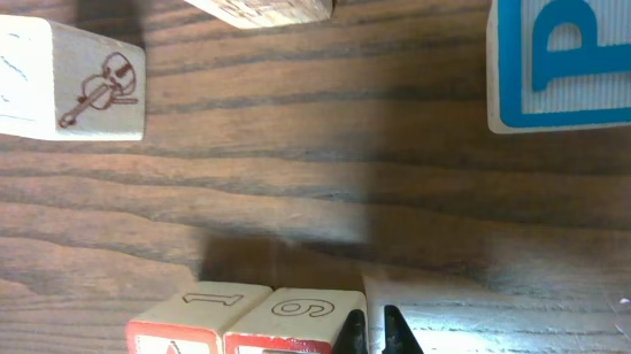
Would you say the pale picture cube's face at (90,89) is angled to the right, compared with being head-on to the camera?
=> yes
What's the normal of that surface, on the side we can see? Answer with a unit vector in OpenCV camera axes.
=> (0.93, 0.14, -0.33)
